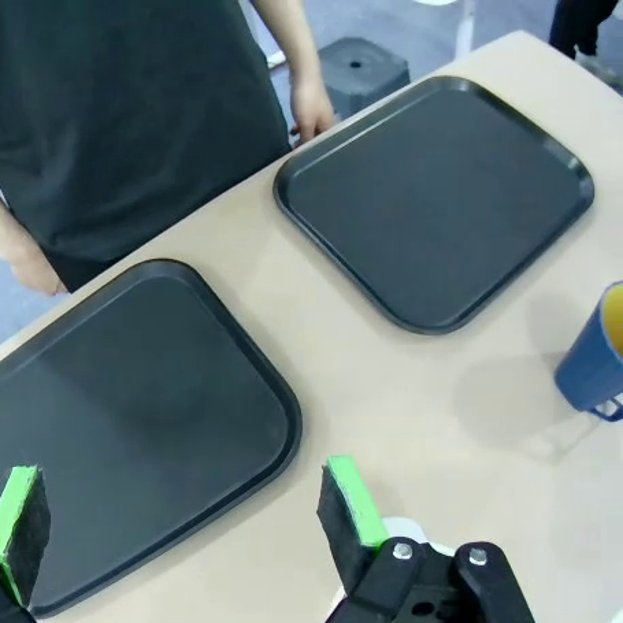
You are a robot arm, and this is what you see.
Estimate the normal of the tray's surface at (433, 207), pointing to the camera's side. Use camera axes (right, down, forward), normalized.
x=-0.05, y=-0.46, z=-0.88
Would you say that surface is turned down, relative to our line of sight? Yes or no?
No.
